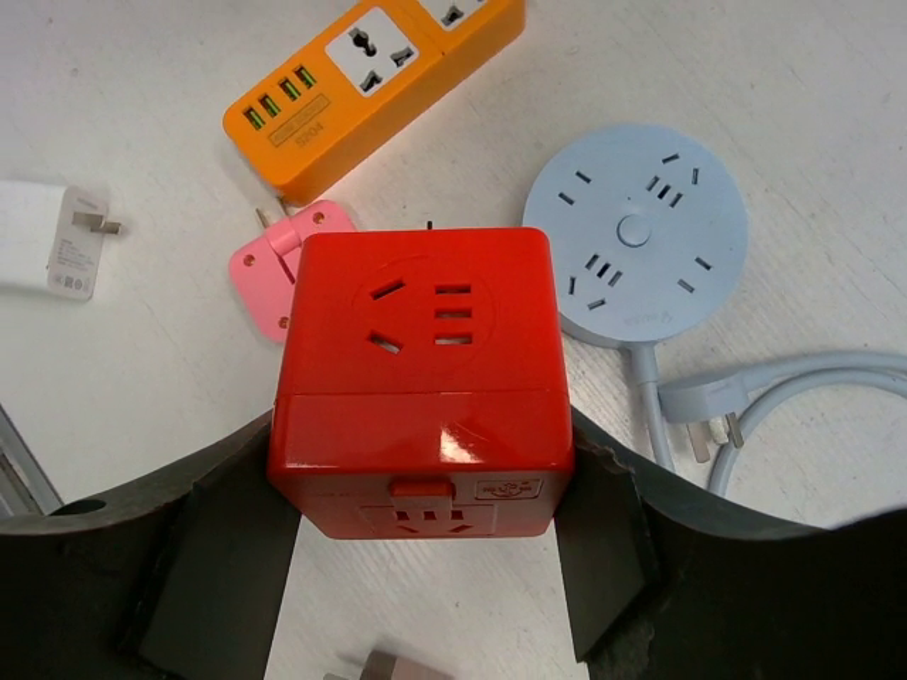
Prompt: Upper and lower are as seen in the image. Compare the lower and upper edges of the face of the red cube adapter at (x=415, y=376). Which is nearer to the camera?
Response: The lower edge.

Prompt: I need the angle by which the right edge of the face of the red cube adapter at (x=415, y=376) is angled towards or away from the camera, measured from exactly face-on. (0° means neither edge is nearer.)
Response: 5 degrees towards the camera.

